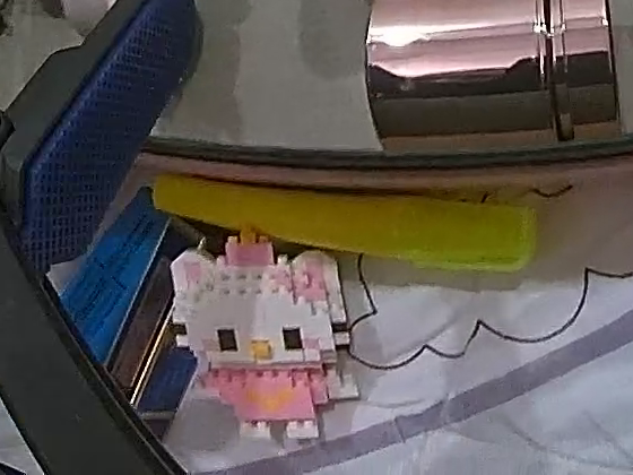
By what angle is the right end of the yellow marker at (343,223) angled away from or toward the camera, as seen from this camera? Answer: toward by 22°
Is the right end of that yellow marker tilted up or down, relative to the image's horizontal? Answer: down
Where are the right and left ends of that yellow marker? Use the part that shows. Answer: (535,240) and (153,184)
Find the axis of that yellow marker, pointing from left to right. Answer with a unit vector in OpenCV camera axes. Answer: x=0.91, y=0.14, z=-0.38
